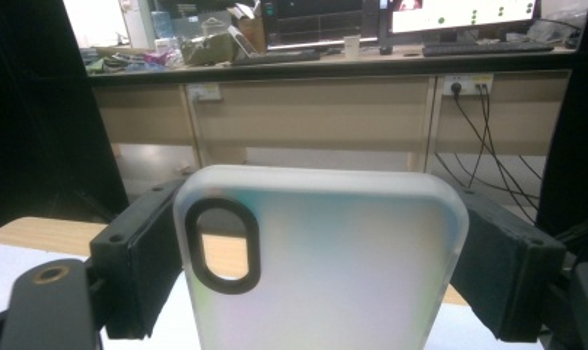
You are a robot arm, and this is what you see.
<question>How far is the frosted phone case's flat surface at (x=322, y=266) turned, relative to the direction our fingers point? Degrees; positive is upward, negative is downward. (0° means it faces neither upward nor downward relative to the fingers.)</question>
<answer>-6</answer>
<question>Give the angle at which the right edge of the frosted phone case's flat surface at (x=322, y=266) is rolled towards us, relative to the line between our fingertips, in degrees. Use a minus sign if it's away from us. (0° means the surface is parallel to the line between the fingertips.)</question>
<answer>4</answer>
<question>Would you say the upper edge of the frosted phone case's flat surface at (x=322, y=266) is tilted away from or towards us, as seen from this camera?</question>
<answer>towards</answer>
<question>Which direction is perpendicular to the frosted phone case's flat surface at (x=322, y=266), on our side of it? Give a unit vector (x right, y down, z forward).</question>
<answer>x=-0.03, y=0.40, z=-0.92</answer>
